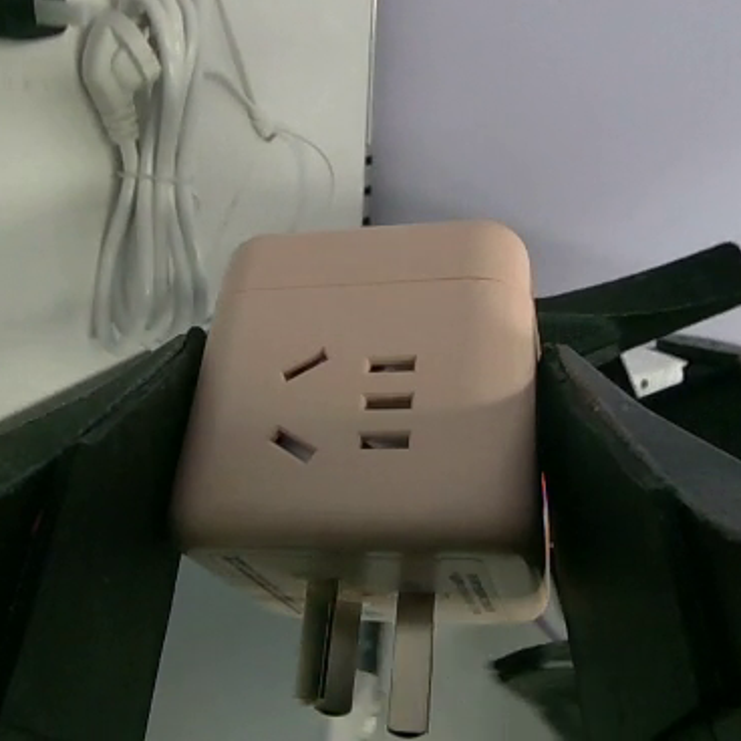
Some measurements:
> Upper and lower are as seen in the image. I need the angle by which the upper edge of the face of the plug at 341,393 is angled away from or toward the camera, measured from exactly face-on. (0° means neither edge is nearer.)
24° away
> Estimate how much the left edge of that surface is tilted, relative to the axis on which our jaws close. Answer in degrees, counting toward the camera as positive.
-8
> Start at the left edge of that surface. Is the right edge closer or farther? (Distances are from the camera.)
closer
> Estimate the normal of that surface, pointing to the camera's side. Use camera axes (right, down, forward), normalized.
x=-0.18, y=-0.42, z=-0.89
